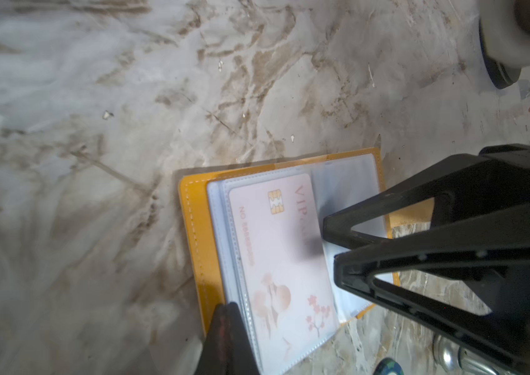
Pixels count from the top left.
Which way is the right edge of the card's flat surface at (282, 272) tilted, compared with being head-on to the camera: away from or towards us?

away

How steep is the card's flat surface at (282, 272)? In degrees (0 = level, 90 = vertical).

0°

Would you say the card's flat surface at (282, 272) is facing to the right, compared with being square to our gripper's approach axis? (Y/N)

Y

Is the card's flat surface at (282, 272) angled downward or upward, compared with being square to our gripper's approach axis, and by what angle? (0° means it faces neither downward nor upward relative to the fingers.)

up by 31°

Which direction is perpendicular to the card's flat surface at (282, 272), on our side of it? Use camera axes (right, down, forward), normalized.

(0.58, -0.11, -0.80)

